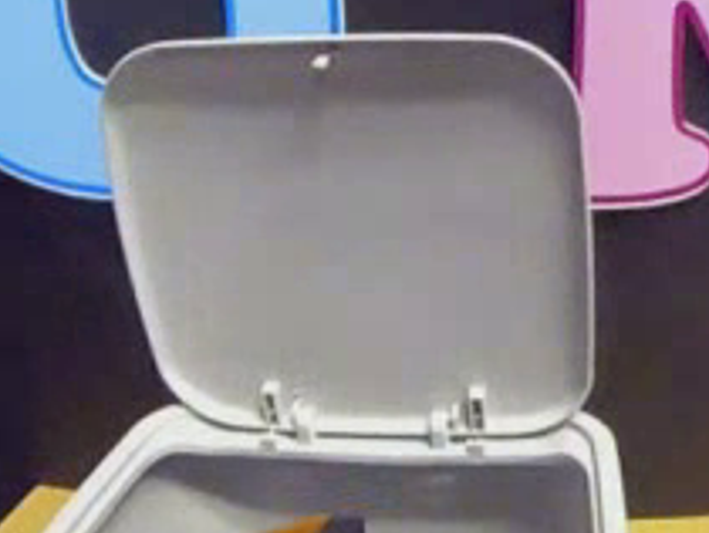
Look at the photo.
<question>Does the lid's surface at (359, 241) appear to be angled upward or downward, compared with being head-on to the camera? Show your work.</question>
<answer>Normal (right, down, forward): (-0.19, 0.48, -0.85)
Result: Down.</answer>
